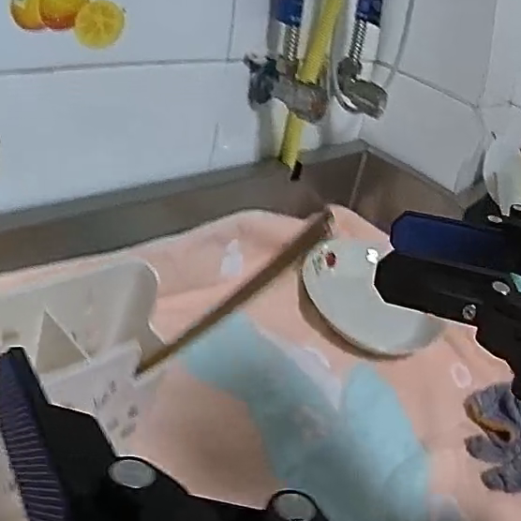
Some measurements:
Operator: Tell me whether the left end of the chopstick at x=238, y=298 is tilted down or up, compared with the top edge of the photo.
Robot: down
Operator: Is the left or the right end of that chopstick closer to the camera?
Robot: the right end
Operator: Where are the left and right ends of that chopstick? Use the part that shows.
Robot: x=136, y=373 and x=334, y=216
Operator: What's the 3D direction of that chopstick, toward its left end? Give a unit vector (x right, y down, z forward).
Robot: [-0.74, 0.57, 0.36]
